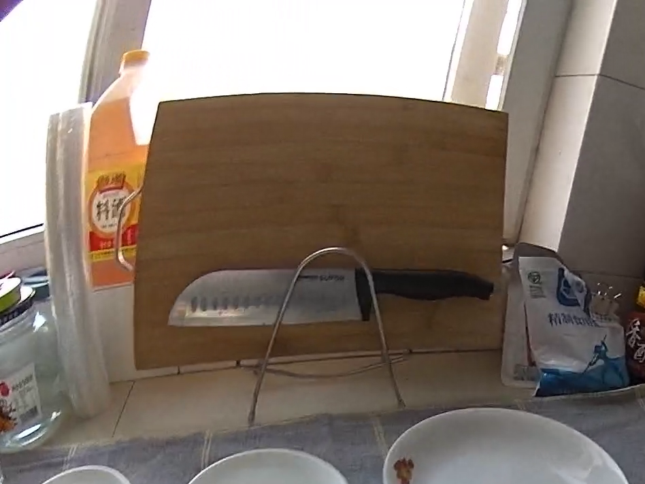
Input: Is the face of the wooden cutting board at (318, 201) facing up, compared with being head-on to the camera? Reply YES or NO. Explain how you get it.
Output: Normal (right, down, forward): x=0.05, y=-0.16, z=-0.99
Result: YES
